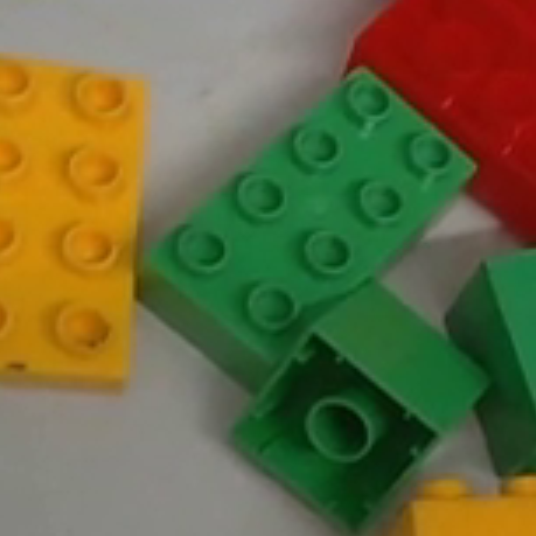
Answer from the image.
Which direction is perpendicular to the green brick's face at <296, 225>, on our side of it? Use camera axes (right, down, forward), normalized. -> x=0.16, y=-0.38, z=-0.91
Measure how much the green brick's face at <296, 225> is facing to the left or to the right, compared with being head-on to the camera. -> to the right by 11 degrees
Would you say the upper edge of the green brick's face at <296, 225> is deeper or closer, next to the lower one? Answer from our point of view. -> deeper
